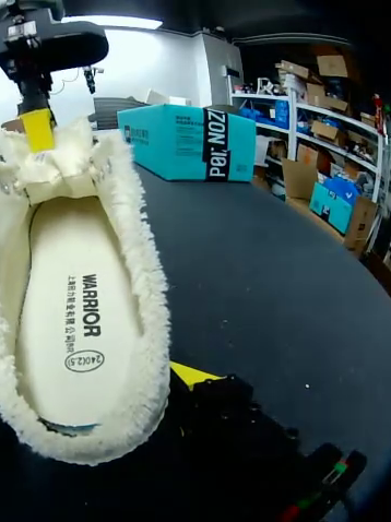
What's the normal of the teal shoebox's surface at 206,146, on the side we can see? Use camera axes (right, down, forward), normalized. [0.46, 0.58, -0.68]
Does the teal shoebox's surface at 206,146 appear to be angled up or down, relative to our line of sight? Down.
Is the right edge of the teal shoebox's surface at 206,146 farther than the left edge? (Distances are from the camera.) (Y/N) Y
